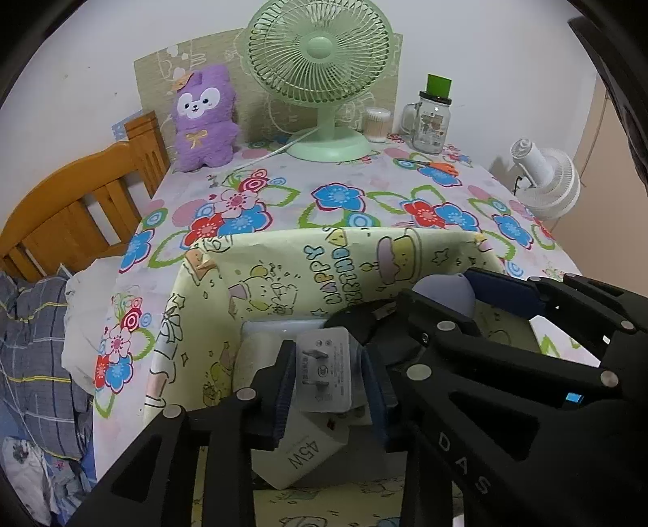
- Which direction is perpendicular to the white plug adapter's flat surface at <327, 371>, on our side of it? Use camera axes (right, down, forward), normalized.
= (-0.32, -0.44, -0.84)
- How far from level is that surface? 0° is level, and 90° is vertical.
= 24°
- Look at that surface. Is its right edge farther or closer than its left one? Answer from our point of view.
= closer
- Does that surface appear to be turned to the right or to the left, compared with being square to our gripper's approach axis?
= to the left
